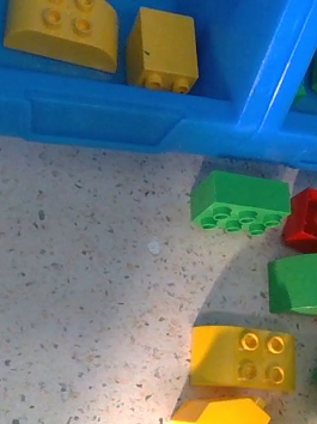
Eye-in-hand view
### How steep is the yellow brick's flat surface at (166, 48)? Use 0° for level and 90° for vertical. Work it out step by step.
Normal (right, down, forward): (0.31, -0.33, -0.89)
Up: (0.34, -0.35, -0.87)
Result: 2°

